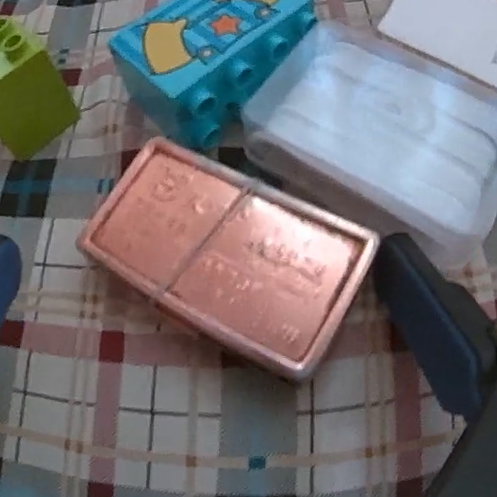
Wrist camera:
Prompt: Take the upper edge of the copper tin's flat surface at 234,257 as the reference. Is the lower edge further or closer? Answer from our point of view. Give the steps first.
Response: Normal (right, down, forward): (-0.10, -0.31, -0.95)
Result: closer

